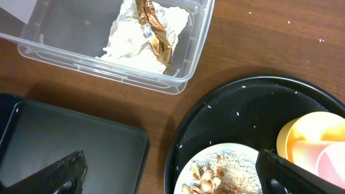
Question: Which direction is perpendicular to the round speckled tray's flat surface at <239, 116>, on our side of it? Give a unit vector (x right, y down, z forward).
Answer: [0.01, -0.13, -0.99]

